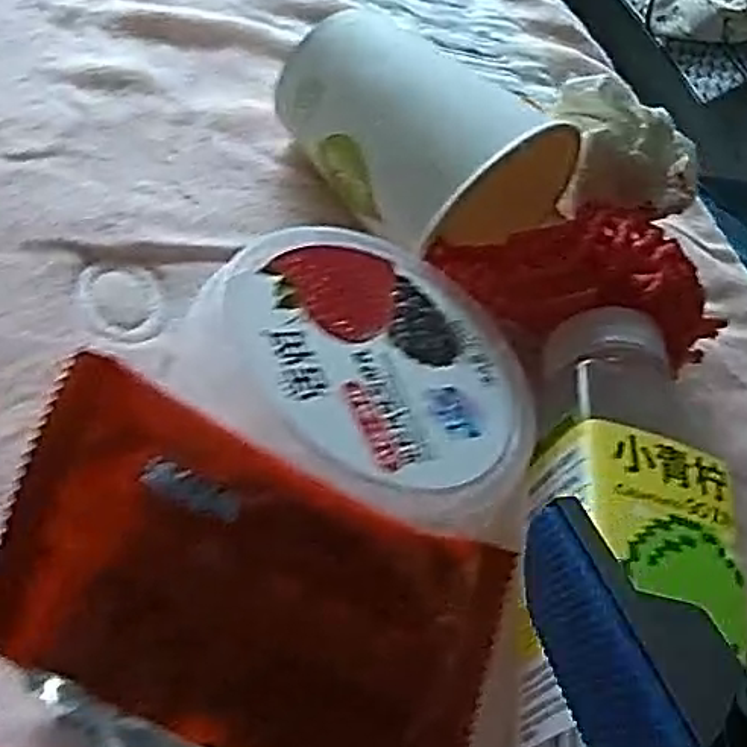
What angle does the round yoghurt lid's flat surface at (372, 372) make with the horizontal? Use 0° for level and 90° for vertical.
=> 5 degrees
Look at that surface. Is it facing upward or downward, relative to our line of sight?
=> Upward
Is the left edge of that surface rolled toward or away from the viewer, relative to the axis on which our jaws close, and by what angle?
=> 21 degrees toward the viewer
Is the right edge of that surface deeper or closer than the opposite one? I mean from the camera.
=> Deeper
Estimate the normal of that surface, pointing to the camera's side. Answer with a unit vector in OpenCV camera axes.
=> [0.47, -0.59, -0.66]
